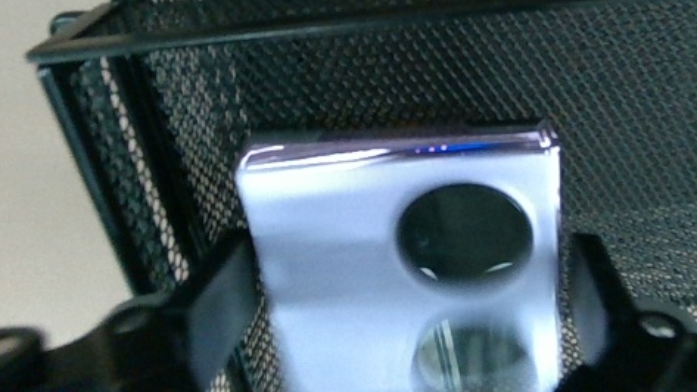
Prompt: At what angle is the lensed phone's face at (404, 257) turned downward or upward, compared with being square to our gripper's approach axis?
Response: 6 deg down

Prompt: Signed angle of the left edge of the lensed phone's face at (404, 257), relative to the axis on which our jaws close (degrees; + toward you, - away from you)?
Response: 0

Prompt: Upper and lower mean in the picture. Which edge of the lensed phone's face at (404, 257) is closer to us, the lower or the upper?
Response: upper

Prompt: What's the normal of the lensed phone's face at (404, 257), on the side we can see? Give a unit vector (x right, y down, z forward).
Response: [-0.16, 0.46, -0.87]

